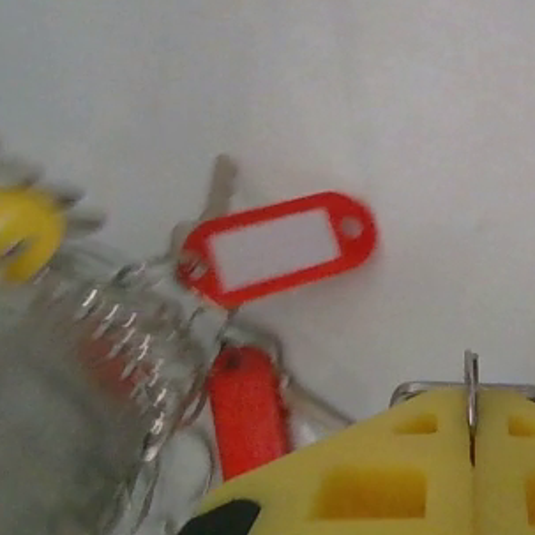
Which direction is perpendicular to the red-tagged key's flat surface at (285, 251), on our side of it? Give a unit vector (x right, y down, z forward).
x=0.09, y=-0.23, z=-0.97
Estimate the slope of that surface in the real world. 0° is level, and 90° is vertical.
41°
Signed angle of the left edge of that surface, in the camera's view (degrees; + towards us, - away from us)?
7
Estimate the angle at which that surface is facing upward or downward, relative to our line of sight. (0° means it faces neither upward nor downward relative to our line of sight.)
15° up
